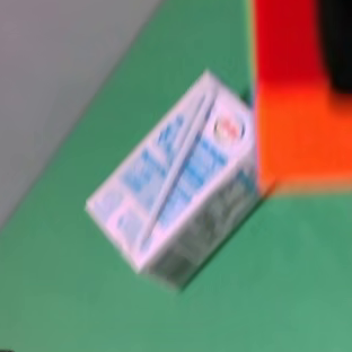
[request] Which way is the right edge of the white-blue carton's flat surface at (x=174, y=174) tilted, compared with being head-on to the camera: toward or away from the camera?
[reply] toward the camera
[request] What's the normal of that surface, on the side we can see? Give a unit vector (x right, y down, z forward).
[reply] [-0.51, -0.41, -0.76]
